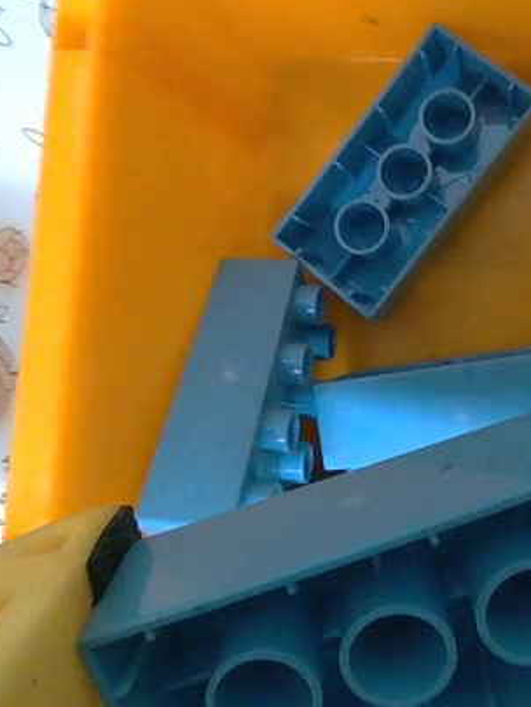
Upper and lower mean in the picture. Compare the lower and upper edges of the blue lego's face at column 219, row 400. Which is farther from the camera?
upper
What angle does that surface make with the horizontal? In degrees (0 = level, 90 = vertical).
31 degrees
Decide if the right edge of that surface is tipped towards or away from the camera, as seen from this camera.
towards
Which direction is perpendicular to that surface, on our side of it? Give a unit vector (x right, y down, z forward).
x=-0.29, y=-0.48, z=-0.83
